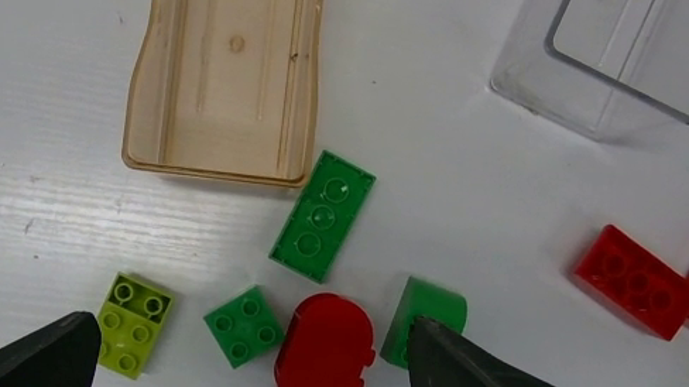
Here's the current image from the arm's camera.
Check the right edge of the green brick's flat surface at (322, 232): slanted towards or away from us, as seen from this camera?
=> Away from us
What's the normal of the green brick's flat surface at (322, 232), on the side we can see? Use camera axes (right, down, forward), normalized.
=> x=0.19, y=-0.10, z=-0.98
